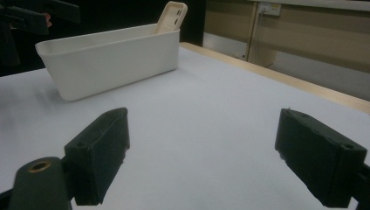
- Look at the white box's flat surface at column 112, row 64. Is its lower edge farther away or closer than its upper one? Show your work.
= Normal (right, down, forward): (0.60, 0.44, -0.67)
Result: Farther away
